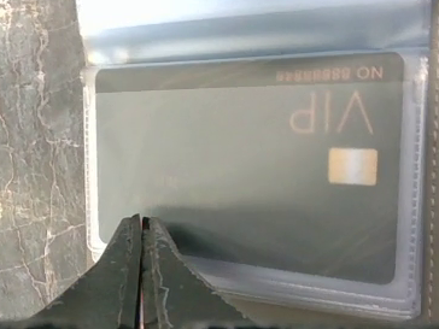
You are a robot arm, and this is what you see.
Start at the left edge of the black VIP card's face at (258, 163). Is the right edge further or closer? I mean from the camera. Closer.
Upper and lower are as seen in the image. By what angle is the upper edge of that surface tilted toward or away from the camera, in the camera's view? 4 deg toward the camera.
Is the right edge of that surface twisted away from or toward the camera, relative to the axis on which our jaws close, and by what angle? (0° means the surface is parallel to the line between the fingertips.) 27 deg toward the camera.
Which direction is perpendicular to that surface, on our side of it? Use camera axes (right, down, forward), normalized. x=-0.33, y=0.06, z=-0.94
